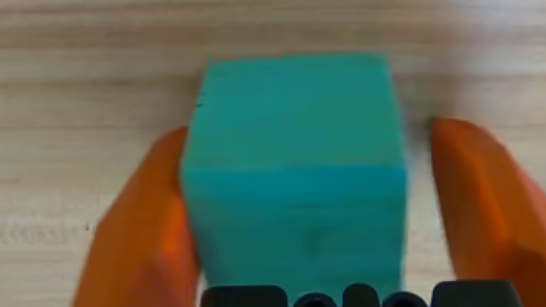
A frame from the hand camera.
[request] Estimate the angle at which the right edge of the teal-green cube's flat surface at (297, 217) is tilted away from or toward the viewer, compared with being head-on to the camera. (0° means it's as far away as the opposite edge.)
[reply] 2 degrees toward the viewer
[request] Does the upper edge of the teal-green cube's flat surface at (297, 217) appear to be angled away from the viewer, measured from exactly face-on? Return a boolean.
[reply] false
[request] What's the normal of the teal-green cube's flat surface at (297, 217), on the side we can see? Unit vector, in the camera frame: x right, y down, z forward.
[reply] [-0.05, 0.60, -0.80]
